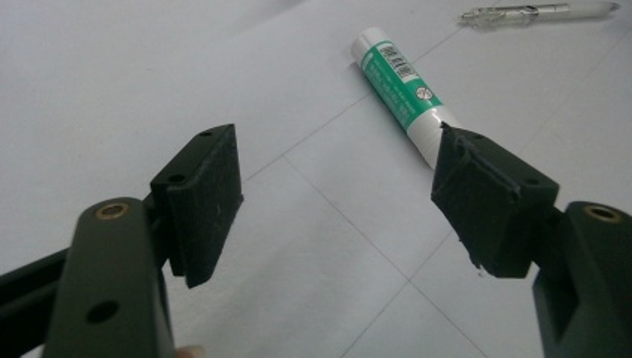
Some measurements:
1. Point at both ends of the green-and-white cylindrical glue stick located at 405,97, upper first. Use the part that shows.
362,32 and 447,160
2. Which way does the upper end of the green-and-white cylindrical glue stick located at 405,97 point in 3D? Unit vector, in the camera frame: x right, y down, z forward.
[-0.39, -0.84, 0.37]
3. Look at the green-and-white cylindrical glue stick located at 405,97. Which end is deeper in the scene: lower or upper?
upper
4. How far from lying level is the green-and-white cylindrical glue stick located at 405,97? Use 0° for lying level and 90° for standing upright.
3°
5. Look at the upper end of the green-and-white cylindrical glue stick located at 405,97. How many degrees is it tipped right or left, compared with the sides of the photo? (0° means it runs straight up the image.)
34° left
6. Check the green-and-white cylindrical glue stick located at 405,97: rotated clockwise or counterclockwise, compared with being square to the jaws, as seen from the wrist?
counterclockwise
